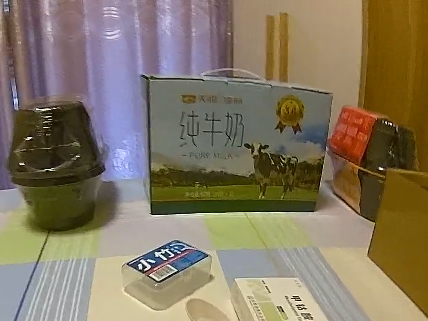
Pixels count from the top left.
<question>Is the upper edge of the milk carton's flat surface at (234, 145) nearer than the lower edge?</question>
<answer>yes</answer>
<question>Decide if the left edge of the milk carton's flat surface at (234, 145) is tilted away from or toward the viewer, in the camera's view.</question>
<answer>toward the viewer</answer>
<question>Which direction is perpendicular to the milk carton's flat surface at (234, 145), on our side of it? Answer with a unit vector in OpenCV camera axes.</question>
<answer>x=0.27, y=0.27, z=-0.93</answer>
